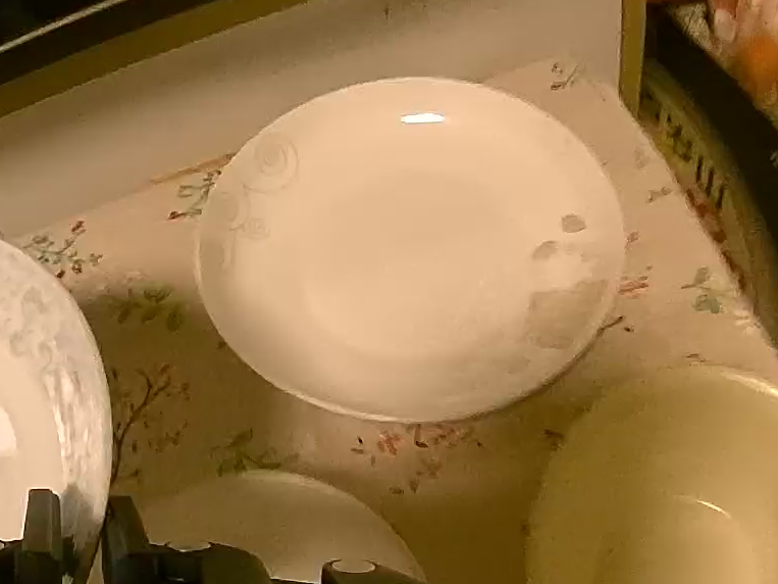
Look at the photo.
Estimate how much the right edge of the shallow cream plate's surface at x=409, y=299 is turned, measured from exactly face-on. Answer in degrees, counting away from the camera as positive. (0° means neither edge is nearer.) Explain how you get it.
Normal (right, down, forward): (-0.09, -0.60, -0.80)
Result: -4
